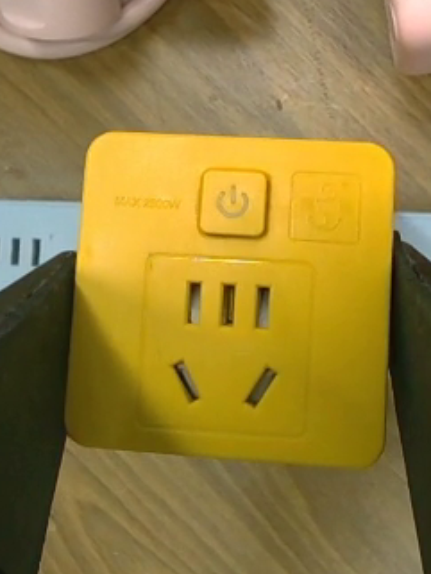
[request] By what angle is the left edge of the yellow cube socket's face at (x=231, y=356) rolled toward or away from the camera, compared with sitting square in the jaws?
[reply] 1 deg away
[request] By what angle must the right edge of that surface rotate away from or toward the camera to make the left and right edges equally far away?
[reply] Turn it 4 deg away from the camera
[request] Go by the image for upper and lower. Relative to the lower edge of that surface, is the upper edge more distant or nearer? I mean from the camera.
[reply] Nearer
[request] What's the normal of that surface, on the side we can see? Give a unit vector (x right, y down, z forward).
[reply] (-0.09, 0.13, -0.99)
